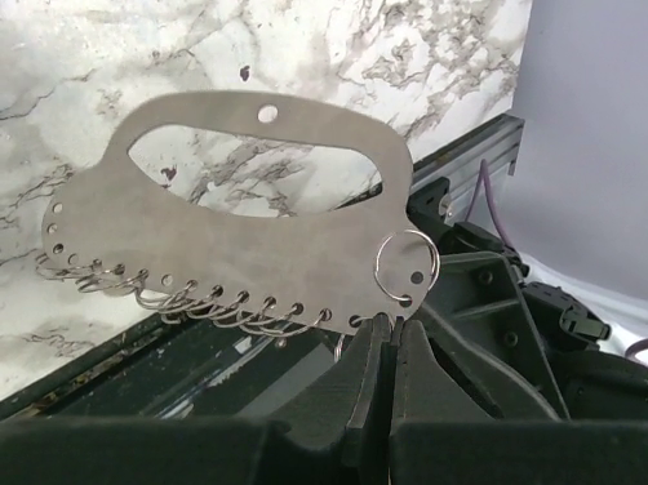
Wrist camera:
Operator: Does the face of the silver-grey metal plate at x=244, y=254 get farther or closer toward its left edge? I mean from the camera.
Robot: Farther.
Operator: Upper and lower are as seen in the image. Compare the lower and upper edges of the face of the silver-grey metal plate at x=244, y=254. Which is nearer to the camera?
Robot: The lower edge.
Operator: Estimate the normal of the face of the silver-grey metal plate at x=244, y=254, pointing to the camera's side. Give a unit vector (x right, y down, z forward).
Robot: [-0.40, -0.21, -0.89]
